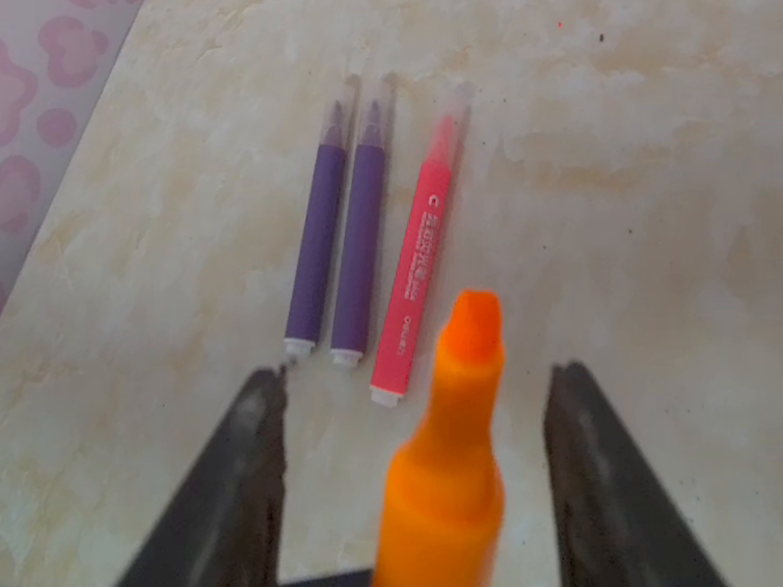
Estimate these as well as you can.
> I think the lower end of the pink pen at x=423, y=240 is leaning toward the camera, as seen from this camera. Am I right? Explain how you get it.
Ends: lower x=383, y=404; upper x=458, y=94
Axis, upper to lower (right, down, forward): (-0.27, 0.95, -0.12)
Result: yes
